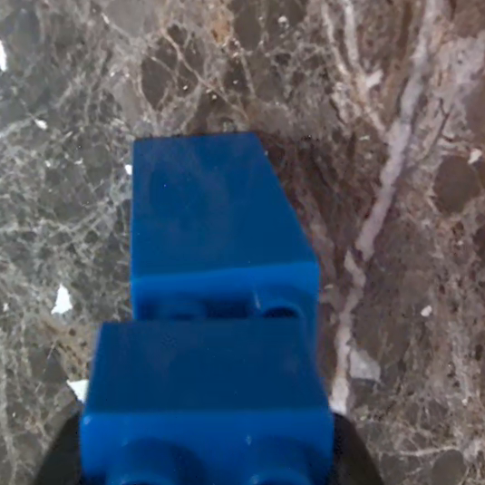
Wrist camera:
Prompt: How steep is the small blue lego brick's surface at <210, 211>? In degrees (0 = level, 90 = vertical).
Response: 88°

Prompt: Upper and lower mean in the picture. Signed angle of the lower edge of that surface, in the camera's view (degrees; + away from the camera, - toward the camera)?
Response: -63

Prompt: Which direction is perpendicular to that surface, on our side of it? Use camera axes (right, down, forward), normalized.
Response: (-0.04, -0.86, -0.50)

